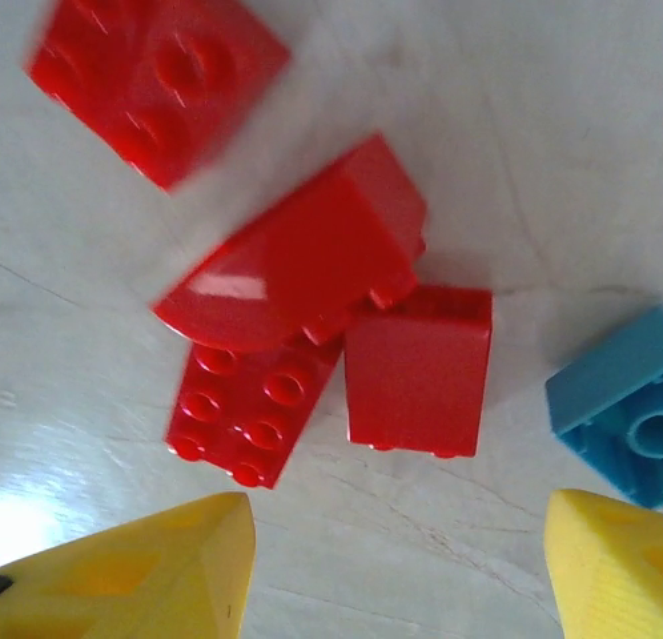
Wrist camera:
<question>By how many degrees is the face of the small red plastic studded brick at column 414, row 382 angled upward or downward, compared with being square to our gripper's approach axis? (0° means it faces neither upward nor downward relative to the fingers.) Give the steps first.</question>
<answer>Normal (right, down, forward): (-0.23, 0.51, -0.83)
Fingers: (0.10, -0.44, 0.89)
Result: 5 degrees downward</answer>
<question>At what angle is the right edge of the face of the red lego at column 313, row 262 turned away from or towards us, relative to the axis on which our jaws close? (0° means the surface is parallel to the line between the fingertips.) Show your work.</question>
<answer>Normal (right, down, forward): (-0.12, 0.50, -0.86)
Line between the fingertips: (0.99, -0.01, -0.12)
Result: 1 degree towards us</answer>
